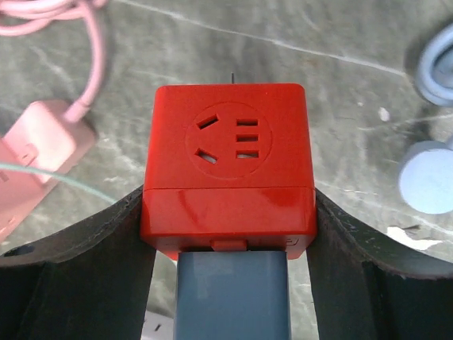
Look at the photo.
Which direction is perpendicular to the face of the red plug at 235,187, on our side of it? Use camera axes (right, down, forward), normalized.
x=-0.08, y=-0.30, z=-0.95

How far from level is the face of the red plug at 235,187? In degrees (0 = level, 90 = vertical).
36 degrees

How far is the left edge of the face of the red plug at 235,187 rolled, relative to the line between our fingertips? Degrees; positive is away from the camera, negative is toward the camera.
1

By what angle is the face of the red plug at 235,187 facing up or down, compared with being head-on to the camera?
15 degrees up

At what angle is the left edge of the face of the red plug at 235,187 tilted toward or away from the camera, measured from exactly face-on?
3 degrees away from the camera

